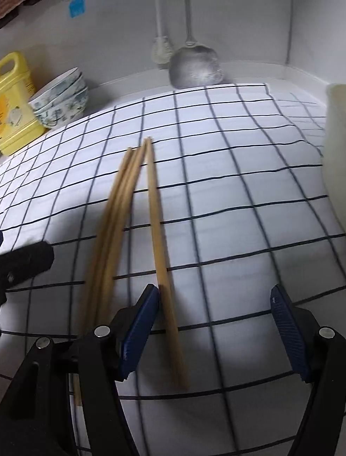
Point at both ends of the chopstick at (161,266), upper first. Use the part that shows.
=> (151,142) and (185,389)
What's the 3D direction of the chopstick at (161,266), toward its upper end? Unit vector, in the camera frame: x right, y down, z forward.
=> [-0.13, -0.77, 0.62]
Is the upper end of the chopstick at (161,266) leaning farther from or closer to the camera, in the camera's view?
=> Farther from the camera.
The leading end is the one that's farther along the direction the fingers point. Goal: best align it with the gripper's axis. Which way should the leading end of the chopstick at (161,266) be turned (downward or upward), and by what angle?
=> Turn it 41 deg downward.
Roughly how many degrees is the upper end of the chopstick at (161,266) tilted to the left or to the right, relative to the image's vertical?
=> 8 deg to the left.
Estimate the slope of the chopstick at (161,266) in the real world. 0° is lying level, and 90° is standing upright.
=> 0 deg.
